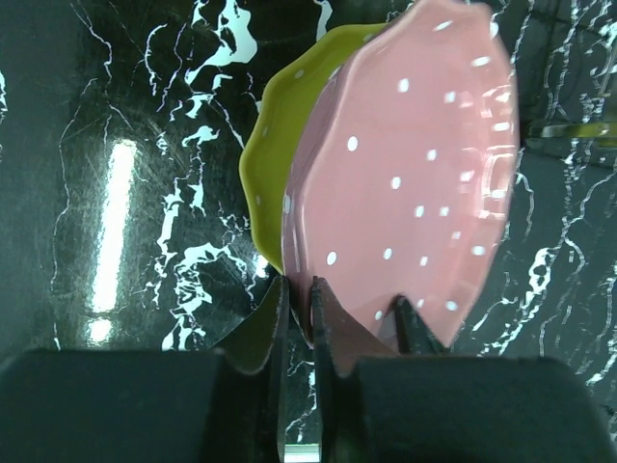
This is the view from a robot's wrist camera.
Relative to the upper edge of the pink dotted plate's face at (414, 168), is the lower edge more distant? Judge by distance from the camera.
Yes

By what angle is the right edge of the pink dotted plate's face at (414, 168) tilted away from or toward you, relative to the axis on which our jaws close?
Away from me by 29°

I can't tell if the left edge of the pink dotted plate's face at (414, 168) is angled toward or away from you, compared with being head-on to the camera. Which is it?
Toward me

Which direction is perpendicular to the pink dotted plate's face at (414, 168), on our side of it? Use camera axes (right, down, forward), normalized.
x=0.49, y=0.31, z=-0.82

